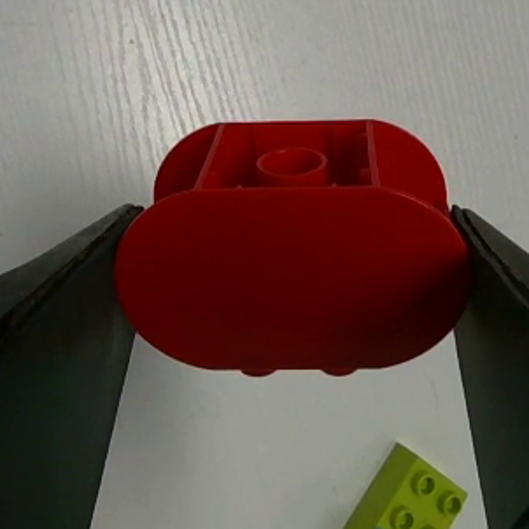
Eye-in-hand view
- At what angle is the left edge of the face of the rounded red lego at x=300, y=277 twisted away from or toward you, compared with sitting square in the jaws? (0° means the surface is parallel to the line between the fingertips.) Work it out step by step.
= Normal (right, down, forward): x=-0.06, y=0.57, z=-0.82
Line between the fingertips: x=1.00, y=0.02, z=-0.09
Result: 1 degree toward me.
